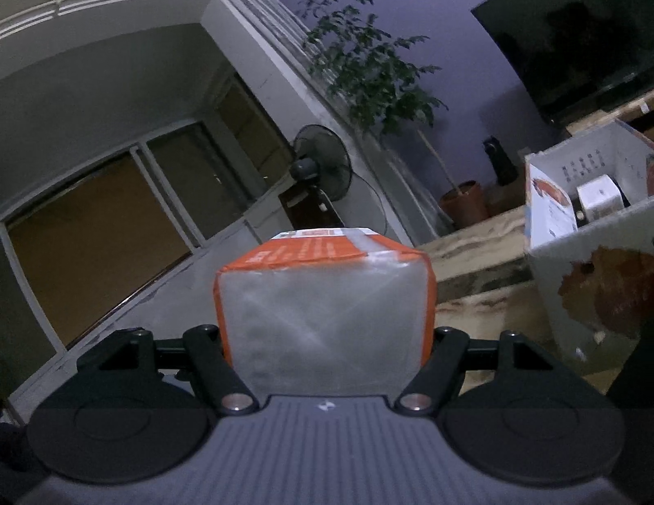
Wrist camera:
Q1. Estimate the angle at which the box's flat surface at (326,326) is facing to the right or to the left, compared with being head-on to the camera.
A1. 1 degree to the left

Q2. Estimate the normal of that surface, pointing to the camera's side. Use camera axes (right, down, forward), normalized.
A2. (-0.01, 0.05, -1.00)

